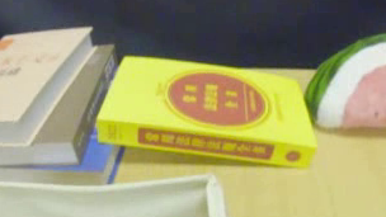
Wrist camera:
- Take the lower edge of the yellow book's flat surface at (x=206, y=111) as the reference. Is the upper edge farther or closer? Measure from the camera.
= farther
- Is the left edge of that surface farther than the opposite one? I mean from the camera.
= no
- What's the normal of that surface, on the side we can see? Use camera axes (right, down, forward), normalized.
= (0.14, -0.79, -0.59)
